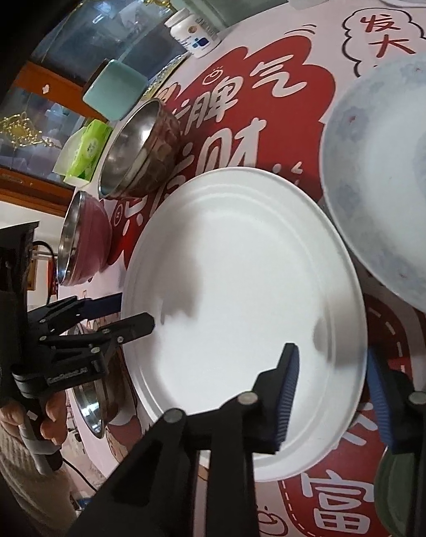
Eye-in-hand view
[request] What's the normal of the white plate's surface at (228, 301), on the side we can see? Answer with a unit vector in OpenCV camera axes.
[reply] [-0.70, -0.08, -0.71]
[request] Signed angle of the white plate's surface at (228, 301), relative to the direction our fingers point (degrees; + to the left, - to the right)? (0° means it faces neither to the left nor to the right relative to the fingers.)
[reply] 18
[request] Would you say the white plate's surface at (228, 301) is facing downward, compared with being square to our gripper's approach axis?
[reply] No.
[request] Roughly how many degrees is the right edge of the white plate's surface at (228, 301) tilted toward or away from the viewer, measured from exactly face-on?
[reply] 41° toward.
